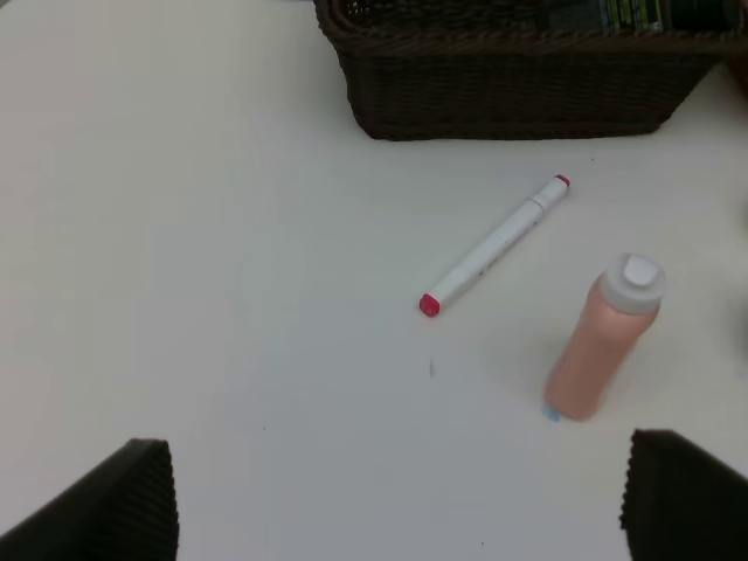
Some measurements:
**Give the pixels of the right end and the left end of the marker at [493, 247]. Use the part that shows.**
[568, 180] and [422, 311]

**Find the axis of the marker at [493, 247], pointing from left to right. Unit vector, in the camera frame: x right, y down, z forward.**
(0.70, -0.59, 0.40)

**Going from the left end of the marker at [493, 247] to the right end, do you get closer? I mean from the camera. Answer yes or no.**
no

